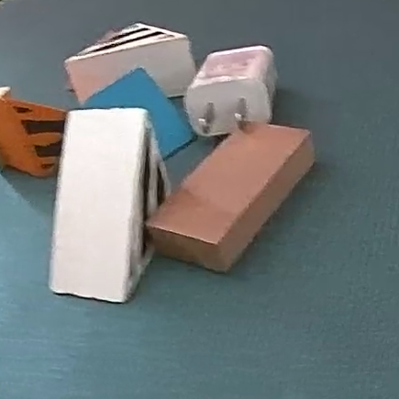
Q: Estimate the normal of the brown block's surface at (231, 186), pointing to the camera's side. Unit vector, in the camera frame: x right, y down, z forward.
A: (-0.23, -0.74, -0.63)
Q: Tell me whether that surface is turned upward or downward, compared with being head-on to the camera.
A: Upward.
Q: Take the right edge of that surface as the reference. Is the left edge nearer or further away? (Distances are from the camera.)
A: Further away.
